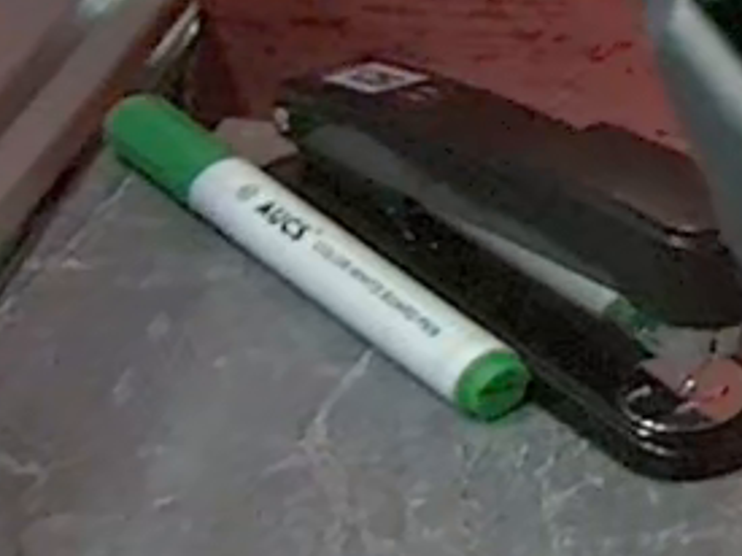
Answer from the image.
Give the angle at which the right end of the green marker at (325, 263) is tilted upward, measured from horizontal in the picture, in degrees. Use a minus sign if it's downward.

-36

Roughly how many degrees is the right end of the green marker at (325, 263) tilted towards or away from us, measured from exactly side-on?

44 degrees towards.

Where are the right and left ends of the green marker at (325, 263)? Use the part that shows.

(519, 402) and (112, 109)

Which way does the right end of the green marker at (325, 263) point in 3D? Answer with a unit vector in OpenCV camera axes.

[0.56, 0.48, -0.67]

